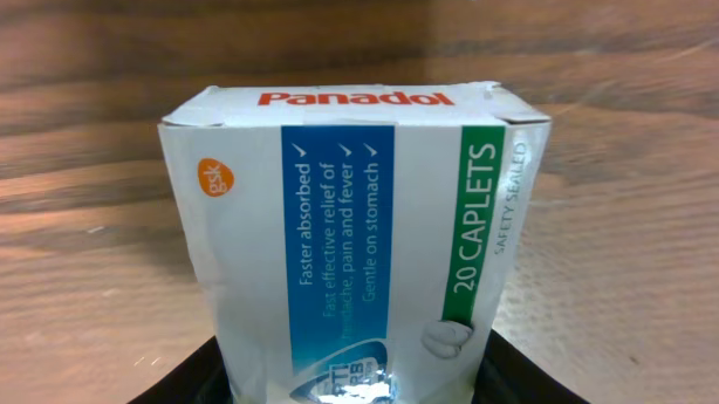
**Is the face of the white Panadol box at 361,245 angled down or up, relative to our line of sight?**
Down

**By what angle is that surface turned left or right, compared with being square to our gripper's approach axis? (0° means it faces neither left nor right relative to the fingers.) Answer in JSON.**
{"direction": "right", "degrees": 1}

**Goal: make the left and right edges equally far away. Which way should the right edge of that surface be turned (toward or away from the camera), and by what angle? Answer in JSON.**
{"turn": "toward", "degrees": 3}

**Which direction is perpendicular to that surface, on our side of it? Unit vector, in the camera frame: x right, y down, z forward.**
(0.05, 0.40, -0.91)

